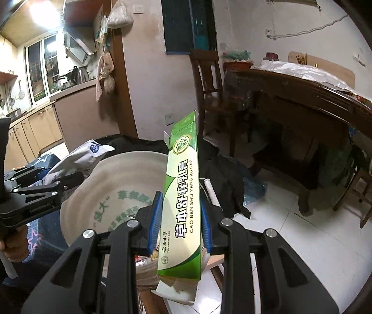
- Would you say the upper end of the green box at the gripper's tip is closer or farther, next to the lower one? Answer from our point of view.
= farther
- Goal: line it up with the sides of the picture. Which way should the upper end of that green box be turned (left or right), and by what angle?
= turn it left by 3°
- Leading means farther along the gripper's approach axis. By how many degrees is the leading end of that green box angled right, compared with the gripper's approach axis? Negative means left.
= 3
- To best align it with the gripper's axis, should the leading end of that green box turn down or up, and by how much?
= turn it down by 35°
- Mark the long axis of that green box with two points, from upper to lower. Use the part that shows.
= x=185, y=111 and x=177, y=283
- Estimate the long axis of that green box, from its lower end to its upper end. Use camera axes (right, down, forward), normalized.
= (0.02, -0.76, 0.65)
